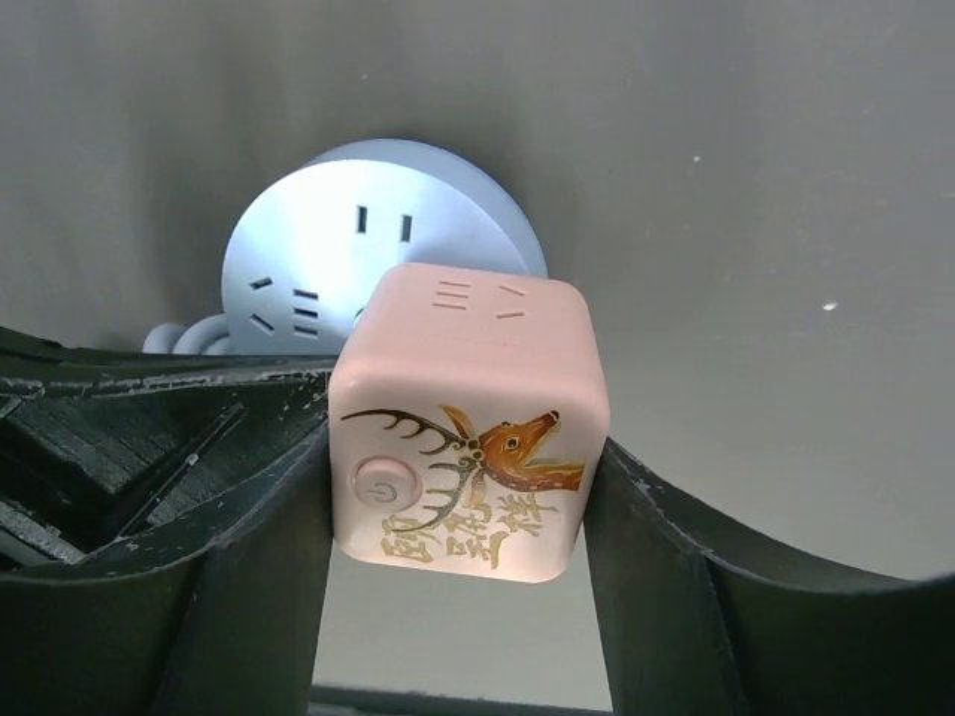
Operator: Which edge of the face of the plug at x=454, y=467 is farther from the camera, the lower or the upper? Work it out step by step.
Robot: Normal (right, down, forward): x=-0.04, y=0.41, z=-0.91
Result: Lower.
